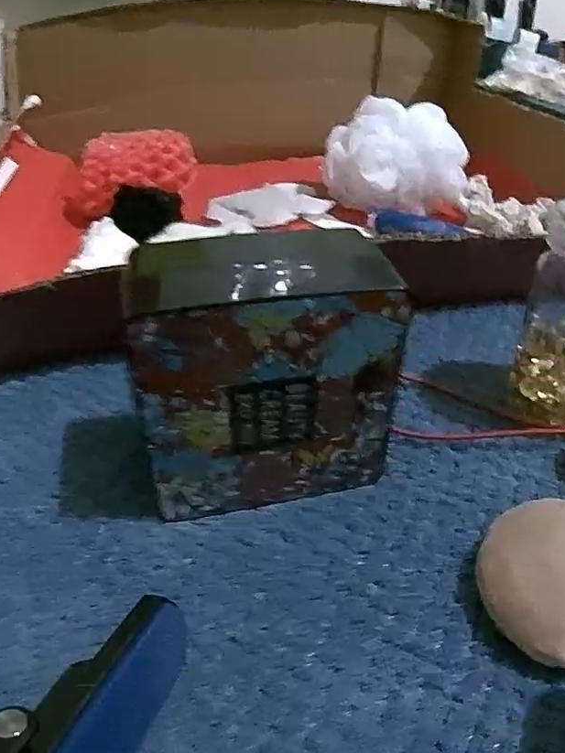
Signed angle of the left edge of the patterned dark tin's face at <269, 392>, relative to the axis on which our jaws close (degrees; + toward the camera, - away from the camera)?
23

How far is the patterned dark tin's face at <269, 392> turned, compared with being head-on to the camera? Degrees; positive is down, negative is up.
36

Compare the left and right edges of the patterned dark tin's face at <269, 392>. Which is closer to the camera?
Left

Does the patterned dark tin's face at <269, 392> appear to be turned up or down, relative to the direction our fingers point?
Down

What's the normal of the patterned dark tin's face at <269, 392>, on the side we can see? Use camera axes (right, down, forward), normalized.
[0.23, 0.56, -0.80]

